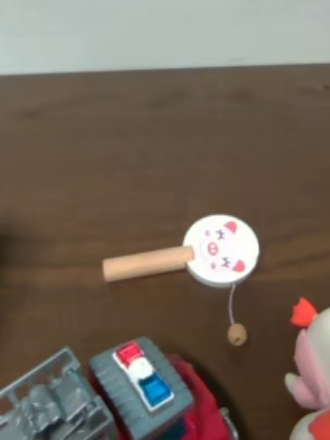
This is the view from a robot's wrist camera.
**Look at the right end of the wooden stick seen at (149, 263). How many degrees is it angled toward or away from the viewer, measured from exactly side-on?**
away by 2 deg

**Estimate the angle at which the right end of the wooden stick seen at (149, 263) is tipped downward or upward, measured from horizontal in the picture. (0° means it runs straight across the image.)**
up by 9 deg

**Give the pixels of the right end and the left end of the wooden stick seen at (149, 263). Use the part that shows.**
(193, 256) and (103, 271)

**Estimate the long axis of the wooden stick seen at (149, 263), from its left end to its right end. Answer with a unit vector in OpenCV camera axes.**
x=0.99, y=-0.15, z=0.08

